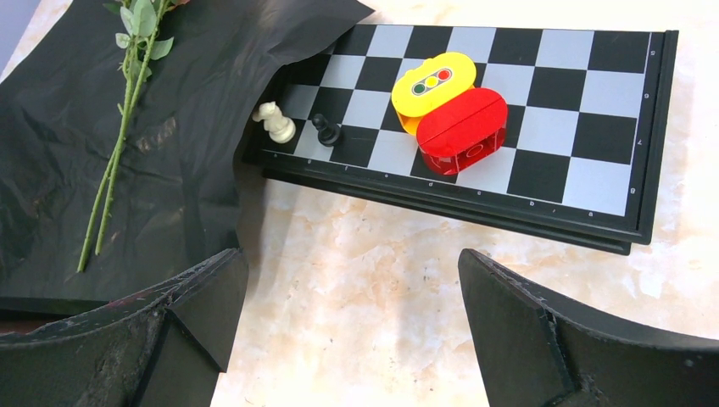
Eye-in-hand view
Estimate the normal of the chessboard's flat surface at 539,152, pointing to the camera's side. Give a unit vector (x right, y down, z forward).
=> [-0.31, -0.31, -0.90]
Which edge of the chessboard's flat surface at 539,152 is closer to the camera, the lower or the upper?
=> The lower edge
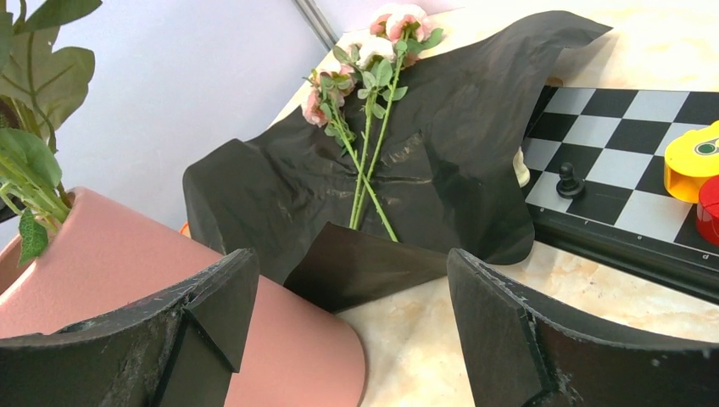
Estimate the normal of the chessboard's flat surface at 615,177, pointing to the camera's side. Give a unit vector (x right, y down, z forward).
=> [-0.52, -0.57, -0.64]
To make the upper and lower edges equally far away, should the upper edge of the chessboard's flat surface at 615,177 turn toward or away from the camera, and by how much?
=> Turn it toward the camera by 38 degrees
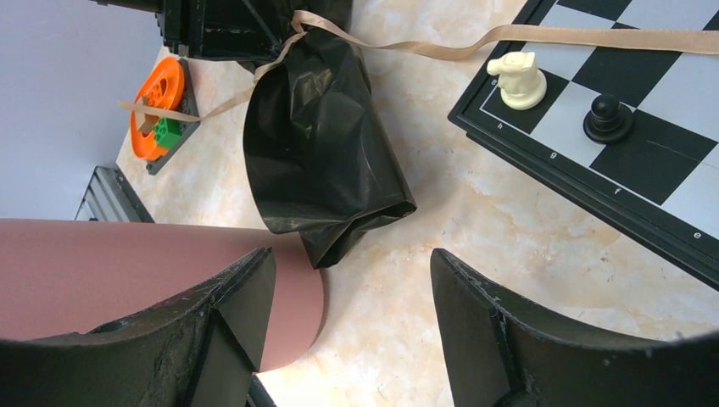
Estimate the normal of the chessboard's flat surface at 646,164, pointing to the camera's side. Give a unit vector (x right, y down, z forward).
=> [-0.58, -0.16, -0.80]
